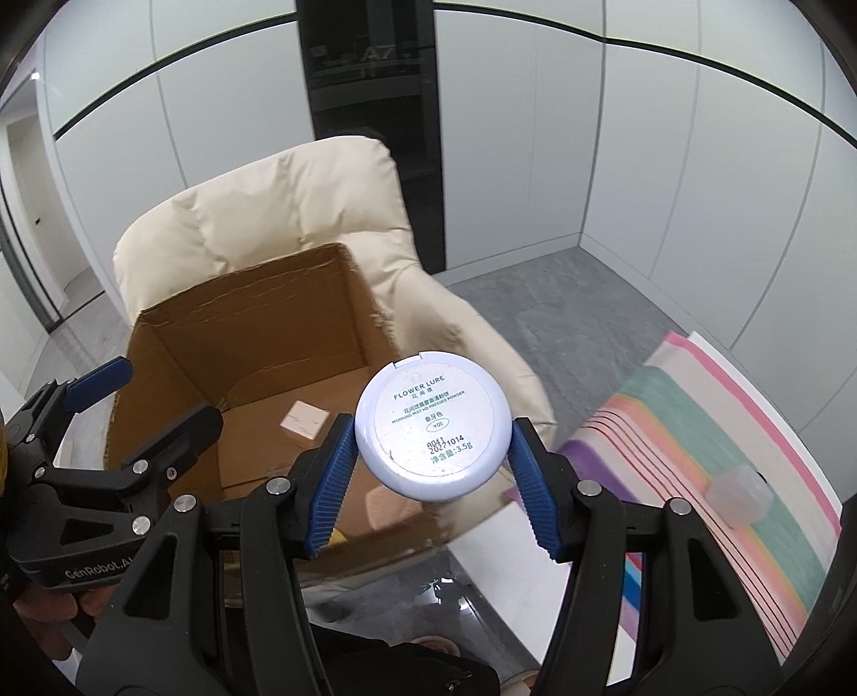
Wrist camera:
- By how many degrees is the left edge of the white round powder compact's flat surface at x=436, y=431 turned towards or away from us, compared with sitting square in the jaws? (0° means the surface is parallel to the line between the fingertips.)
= 1° away
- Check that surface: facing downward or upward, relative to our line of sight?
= Up
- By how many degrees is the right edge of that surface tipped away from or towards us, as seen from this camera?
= 0°
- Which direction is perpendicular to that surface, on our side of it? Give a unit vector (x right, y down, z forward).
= x=-0.02, y=-0.50, z=-0.86
